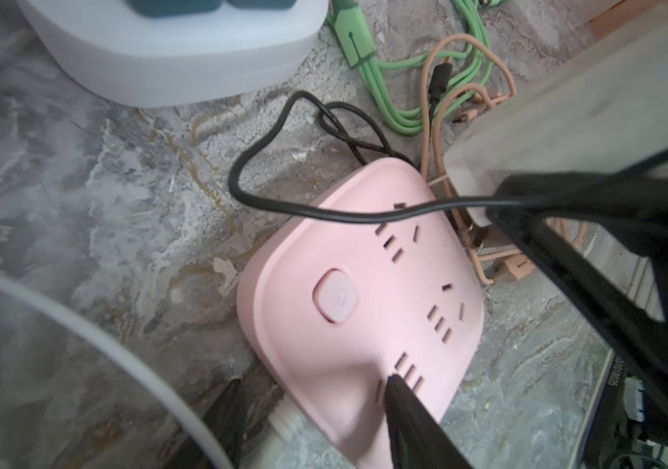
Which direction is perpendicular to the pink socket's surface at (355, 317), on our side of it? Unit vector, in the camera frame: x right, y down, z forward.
(0.49, -0.12, -0.86)
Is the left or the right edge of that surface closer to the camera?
the left edge
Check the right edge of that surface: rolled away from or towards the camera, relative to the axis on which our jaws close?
away from the camera
